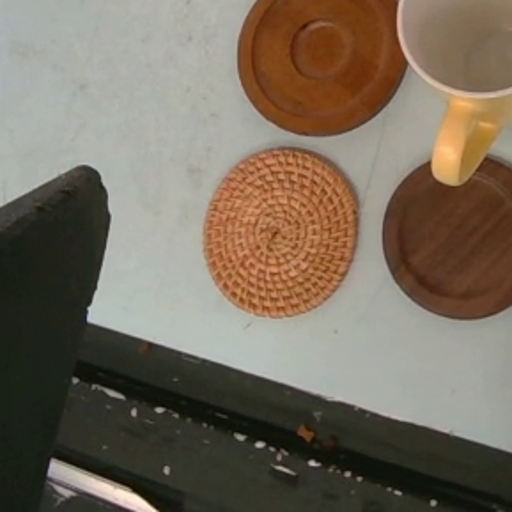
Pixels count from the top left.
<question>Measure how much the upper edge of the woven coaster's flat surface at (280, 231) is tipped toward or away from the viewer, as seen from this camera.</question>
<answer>4° away from the viewer.</answer>
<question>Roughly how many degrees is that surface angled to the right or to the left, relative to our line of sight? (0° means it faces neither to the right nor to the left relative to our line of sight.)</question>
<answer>23° to the left.</answer>
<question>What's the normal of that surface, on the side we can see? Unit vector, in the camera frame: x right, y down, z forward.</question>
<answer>x=-0.41, y=-0.04, z=-0.91</answer>
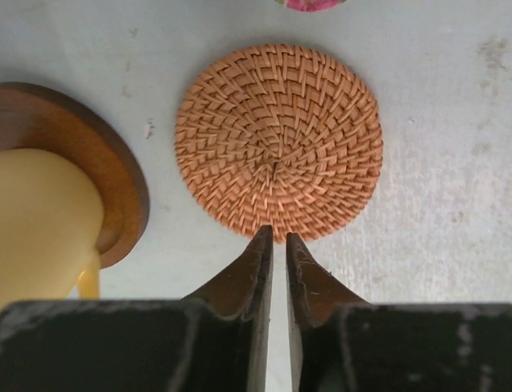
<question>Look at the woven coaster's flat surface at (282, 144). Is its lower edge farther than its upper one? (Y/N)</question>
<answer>Y</answer>
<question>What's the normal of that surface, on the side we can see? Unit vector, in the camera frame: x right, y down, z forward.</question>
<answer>x=-0.19, y=0.51, z=-0.84</answer>
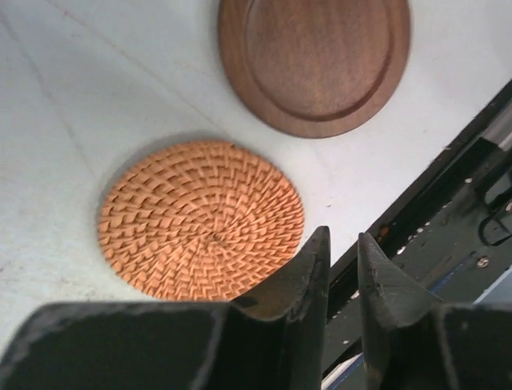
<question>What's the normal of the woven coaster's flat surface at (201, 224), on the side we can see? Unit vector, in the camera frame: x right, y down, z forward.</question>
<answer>x=0.17, y=0.49, z=-0.85</answer>
